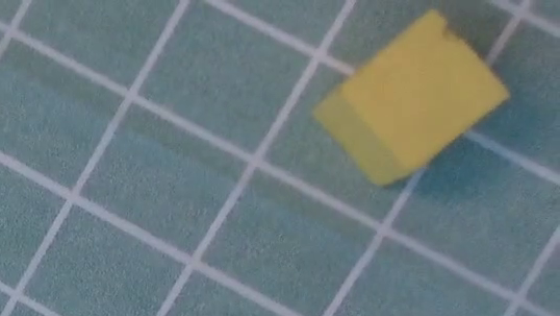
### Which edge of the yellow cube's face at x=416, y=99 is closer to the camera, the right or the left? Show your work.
Normal (right, down, forward): [0.16, -0.15, -0.98]
Result: The left edge

